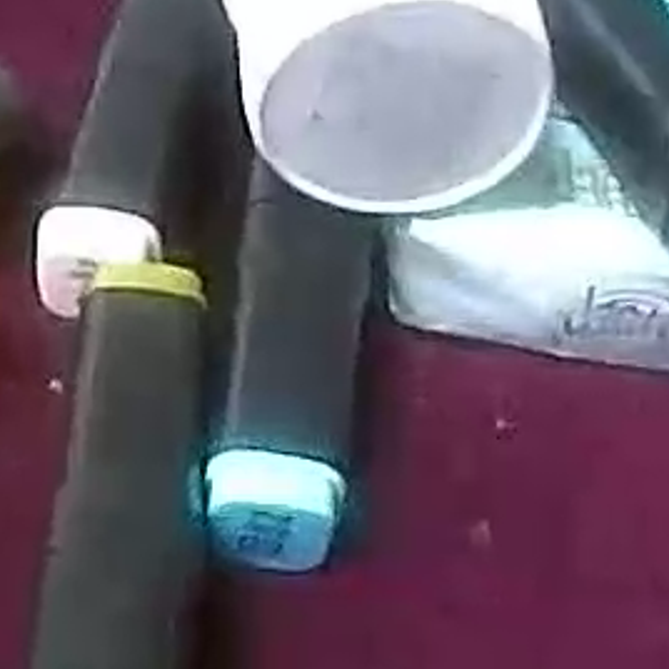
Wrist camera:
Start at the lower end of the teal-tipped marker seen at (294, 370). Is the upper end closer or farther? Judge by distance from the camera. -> Farther.
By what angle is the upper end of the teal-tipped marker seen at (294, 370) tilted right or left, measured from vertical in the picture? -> 6 deg right.
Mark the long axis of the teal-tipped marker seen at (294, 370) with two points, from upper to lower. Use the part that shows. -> (315, 166) and (270, 575)
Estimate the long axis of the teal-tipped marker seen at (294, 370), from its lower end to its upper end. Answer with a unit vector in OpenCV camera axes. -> (0.07, -0.80, 0.60)
